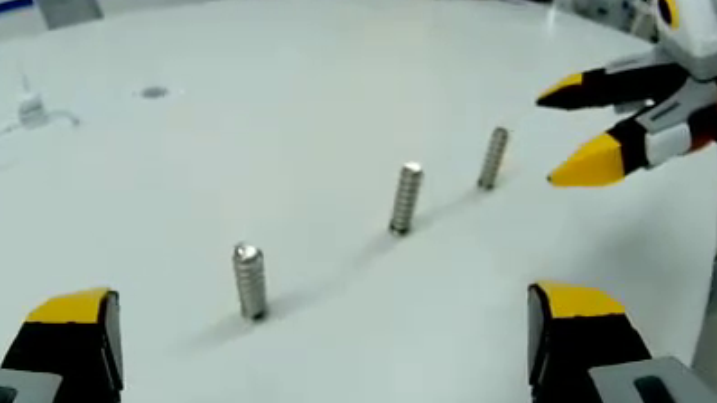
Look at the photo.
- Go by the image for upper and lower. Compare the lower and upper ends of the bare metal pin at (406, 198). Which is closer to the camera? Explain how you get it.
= Ends: lower (398, 234); upper (413, 162)
Axis, upper to lower (right, down, forward): x=-0.09, y=0.77, z=0.63
Result: the upper end
